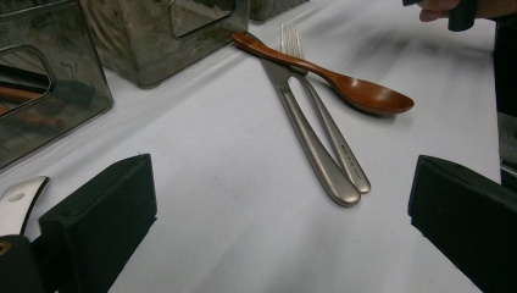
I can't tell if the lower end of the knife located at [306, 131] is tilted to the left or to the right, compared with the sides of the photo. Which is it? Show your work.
Ends: lower [345, 209]; upper [268, 55]
Result: right

